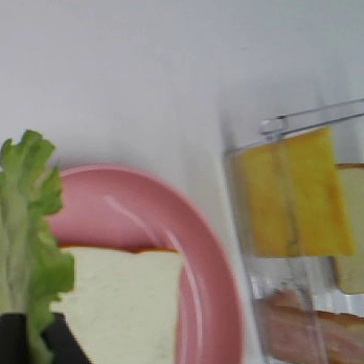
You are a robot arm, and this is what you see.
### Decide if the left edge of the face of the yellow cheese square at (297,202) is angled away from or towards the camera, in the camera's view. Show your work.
Normal (right, down, forward): [-0.76, 0.16, -0.63]
Result: away

